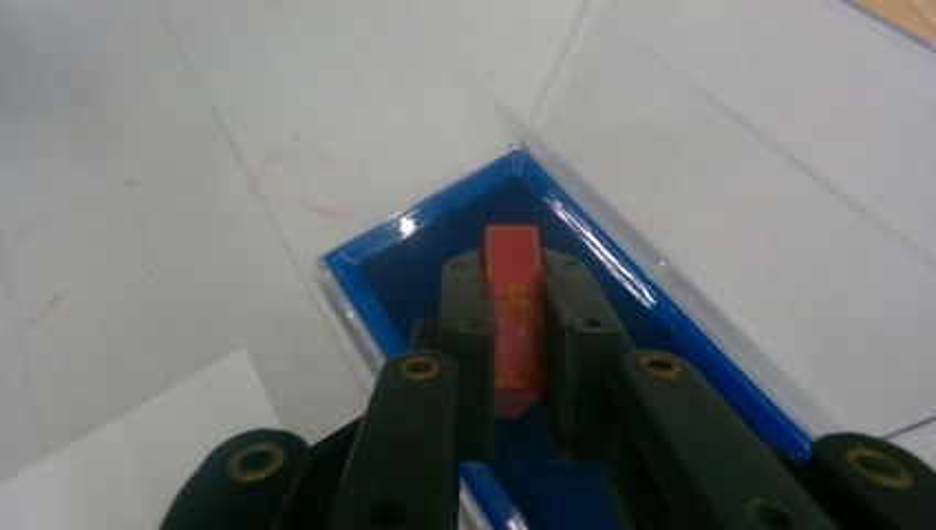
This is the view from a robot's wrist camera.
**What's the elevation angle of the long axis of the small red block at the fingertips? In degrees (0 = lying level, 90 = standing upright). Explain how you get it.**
Ends: upper (x=513, y=225); lower (x=522, y=416)
Axis, lower to upper (right, down, forward): x=0.00, y=-0.91, z=0.42
Up: x=-0.01, y=-0.48, z=-0.88
Result: 4 degrees

